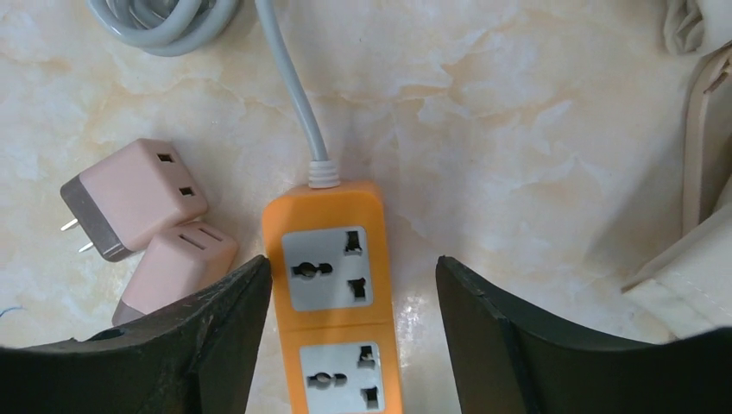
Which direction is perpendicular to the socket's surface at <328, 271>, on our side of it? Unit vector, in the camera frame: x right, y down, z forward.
[-0.06, 0.14, -0.99]
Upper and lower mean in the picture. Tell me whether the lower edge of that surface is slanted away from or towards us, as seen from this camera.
away
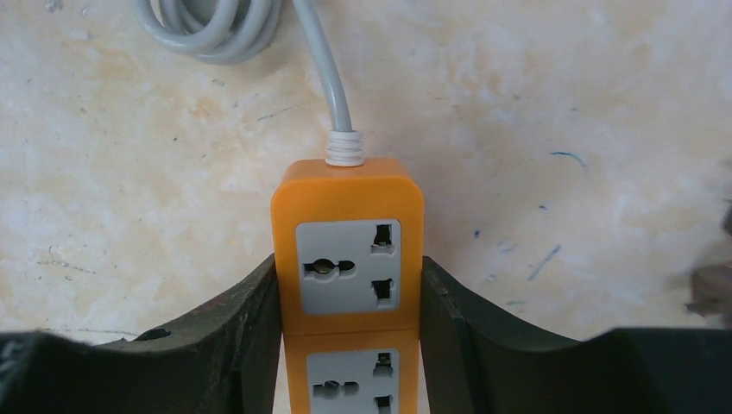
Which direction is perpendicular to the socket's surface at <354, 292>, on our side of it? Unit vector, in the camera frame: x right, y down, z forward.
[0.07, 0.25, -0.97]
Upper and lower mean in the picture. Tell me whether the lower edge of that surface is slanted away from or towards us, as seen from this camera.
away
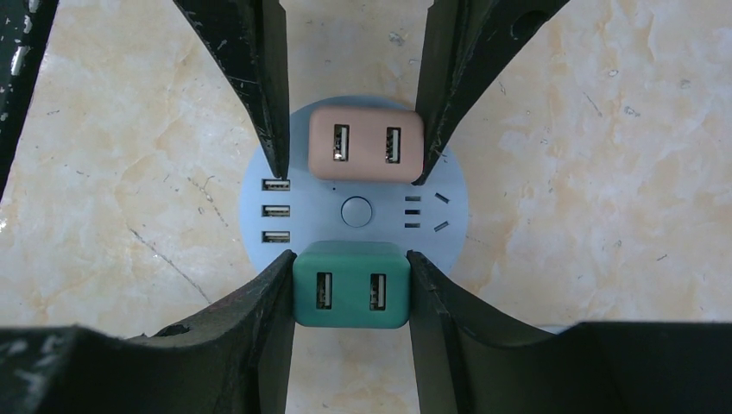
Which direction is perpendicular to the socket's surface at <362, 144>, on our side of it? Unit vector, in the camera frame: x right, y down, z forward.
[0.06, 0.03, -1.00]
